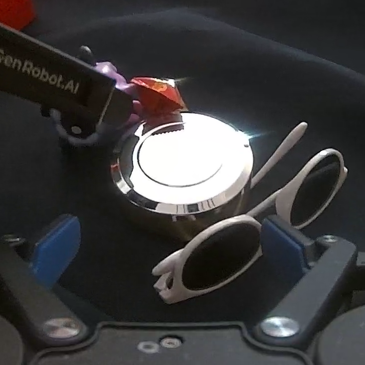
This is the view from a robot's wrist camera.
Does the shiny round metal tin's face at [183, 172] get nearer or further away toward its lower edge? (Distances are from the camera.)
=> Nearer.
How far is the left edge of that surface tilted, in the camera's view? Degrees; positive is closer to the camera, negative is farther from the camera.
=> -7
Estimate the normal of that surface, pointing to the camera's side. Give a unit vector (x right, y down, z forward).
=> [-0.09, -0.65, -0.76]
